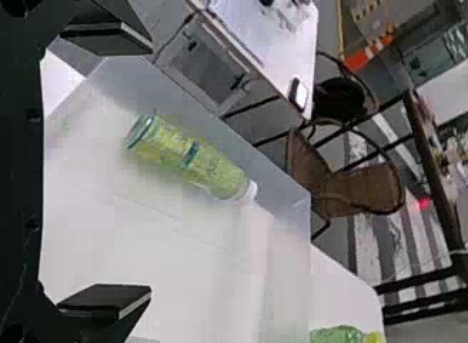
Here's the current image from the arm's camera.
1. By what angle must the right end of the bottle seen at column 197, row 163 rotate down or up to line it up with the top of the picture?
Turn it up by 30°
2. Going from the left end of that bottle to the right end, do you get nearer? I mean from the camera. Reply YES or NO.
NO
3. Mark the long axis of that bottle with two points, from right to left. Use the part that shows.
column 254, row 195 and column 133, row 126
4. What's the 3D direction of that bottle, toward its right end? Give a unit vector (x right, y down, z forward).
(0.75, 0.47, 0.47)
